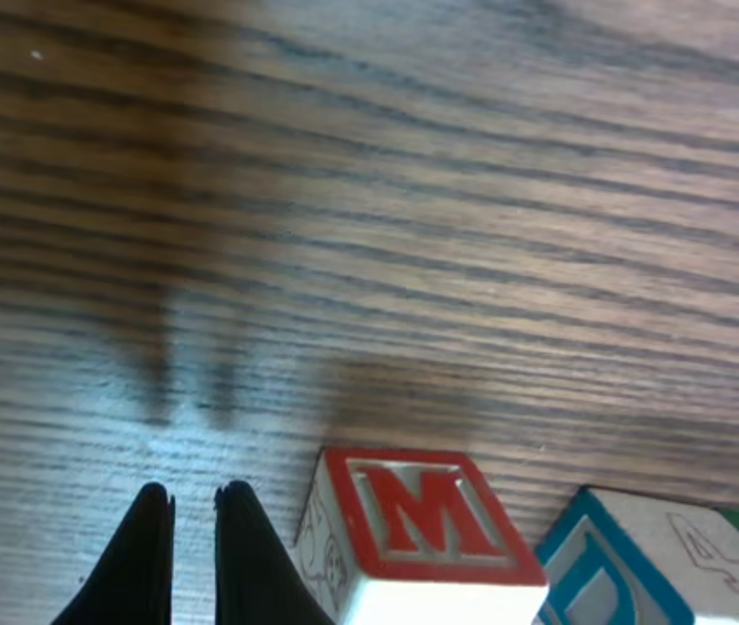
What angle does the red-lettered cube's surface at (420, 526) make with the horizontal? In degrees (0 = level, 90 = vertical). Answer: 90°.
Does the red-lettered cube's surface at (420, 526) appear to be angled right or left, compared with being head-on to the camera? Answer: Right.
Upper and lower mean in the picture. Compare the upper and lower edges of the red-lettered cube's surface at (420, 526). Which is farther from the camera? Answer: The upper edge.
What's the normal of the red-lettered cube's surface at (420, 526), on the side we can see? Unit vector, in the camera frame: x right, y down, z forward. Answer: x=0.19, y=-0.88, z=-0.43
